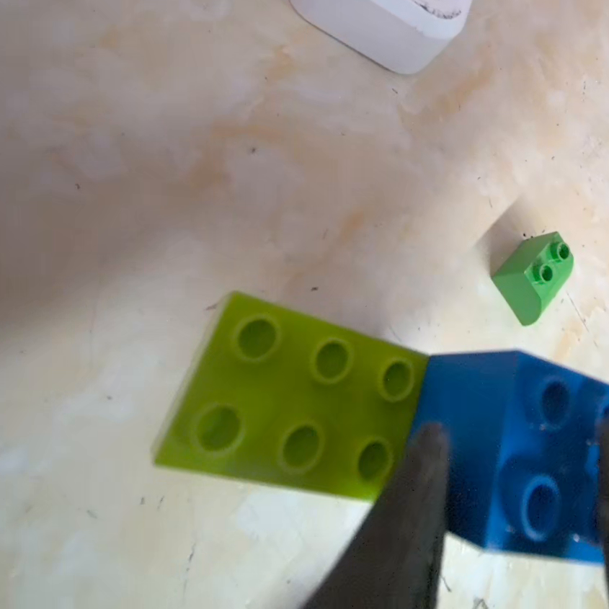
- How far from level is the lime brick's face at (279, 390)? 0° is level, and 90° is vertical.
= 3 degrees.
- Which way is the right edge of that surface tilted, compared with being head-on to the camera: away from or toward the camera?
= Away.
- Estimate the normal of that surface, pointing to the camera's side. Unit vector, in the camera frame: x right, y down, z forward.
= x=0.20, y=-0.06, z=-0.98
